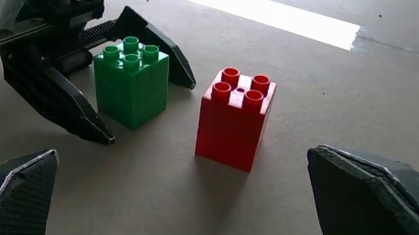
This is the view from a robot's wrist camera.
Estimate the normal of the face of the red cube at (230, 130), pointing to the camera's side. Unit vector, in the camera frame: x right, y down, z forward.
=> (-0.31, 0.50, -0.81)
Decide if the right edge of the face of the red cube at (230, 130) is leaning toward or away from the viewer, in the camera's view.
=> toward
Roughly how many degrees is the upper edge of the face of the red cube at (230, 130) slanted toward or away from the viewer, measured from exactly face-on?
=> toward by 33 degrees
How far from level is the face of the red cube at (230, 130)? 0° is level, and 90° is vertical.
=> 84 degrees
